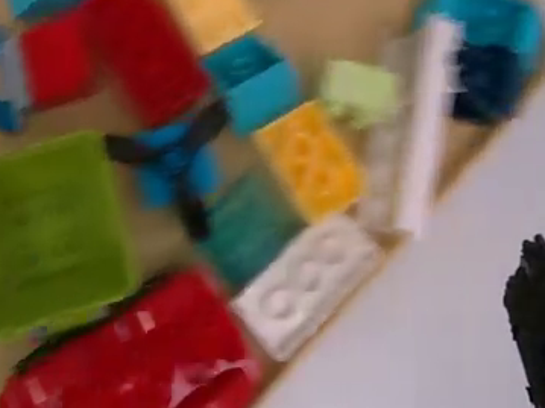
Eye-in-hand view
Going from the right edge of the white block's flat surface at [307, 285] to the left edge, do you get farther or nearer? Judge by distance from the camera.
nearer
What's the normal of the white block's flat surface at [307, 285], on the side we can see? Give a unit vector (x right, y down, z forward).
x=0.24, y=-0.01, z=-0.97
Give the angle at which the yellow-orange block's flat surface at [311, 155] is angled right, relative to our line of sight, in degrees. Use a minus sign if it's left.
15
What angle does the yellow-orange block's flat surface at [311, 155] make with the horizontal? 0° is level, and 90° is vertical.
2 degrees
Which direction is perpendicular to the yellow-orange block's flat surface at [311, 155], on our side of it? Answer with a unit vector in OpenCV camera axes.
x=0.20, y=-0.02, z=-0.98
